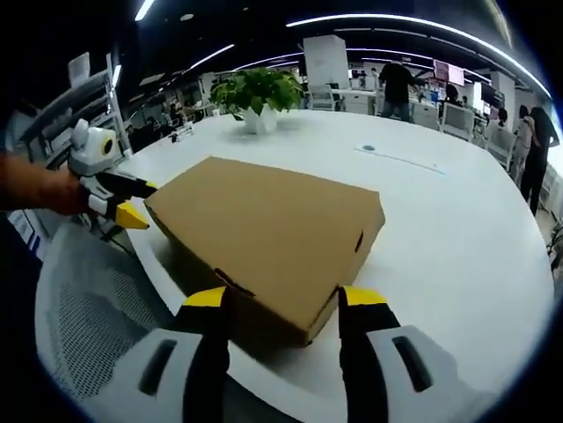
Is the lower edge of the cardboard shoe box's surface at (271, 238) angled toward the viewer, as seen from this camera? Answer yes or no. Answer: yes
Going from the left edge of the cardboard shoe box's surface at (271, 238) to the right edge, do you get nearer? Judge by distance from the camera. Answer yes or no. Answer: yes
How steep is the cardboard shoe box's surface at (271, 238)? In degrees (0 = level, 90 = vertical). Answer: 1 deg
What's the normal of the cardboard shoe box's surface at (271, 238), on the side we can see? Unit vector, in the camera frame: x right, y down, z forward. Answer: [-0.14, -0.76, -0.63]
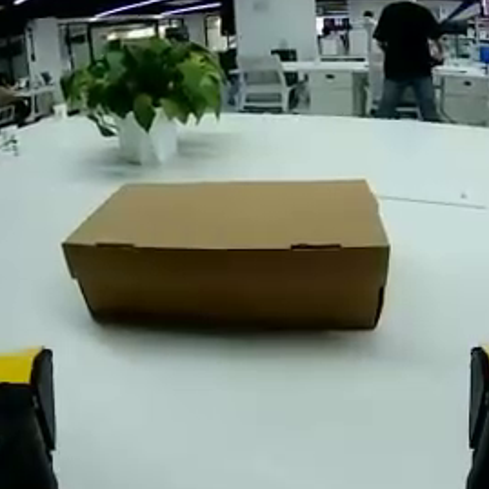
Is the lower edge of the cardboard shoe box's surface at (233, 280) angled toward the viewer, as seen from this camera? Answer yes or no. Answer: no
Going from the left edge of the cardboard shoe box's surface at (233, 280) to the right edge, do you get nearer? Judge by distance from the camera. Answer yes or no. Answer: yes
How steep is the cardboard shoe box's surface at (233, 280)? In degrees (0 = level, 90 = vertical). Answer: 88 deg
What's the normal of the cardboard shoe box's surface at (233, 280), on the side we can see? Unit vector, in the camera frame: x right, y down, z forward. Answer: [-0.15, 0.53, -0.83]
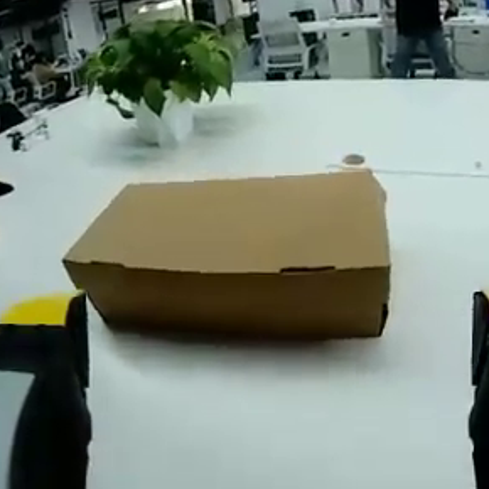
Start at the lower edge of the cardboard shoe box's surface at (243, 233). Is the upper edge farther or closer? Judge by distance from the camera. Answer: farther
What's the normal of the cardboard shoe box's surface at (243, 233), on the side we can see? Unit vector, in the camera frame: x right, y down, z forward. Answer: [-0.19, -0.77, -0.60]
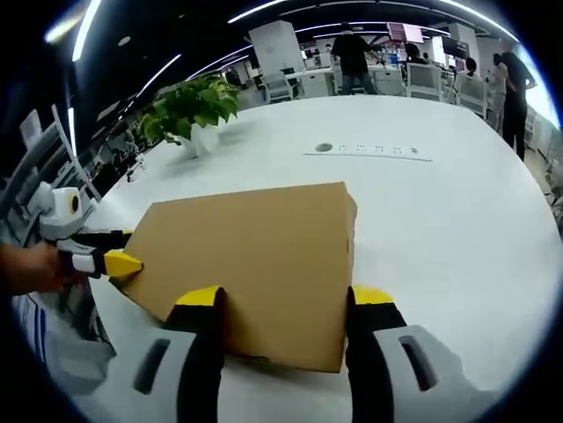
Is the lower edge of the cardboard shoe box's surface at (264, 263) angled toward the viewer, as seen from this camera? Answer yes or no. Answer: yes
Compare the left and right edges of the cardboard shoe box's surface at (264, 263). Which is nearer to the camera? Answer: right
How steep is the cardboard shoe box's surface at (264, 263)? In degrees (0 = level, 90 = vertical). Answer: 0 deg
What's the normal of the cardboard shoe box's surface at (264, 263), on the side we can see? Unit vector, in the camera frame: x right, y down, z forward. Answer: [-0.27, -0.68, -0.68]
